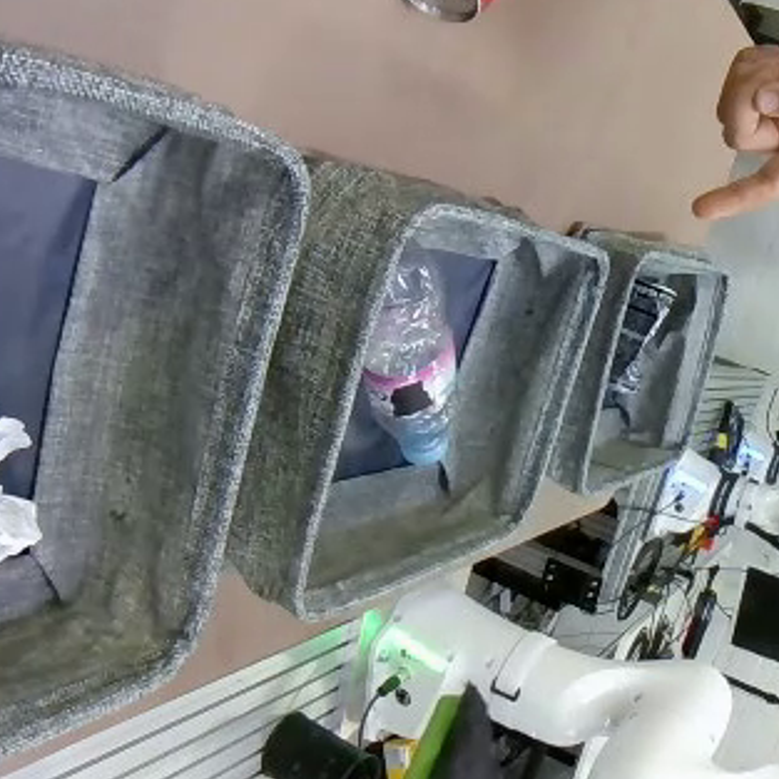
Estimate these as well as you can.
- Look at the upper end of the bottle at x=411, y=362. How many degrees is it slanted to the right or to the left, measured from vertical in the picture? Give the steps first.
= Ends: upper x=410, y=257; lower x=415, y=467
Result: left by 2°
